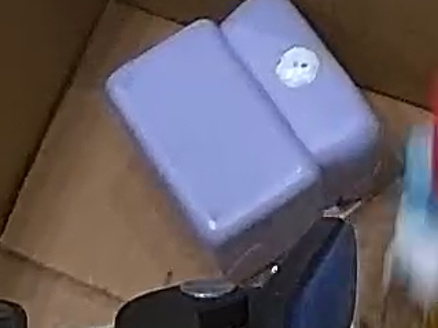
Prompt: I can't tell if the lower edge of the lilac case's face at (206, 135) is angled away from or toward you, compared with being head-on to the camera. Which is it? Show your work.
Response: Normal (right, down, forward): [-0.26, -0.27, -0.93]
Result: toward

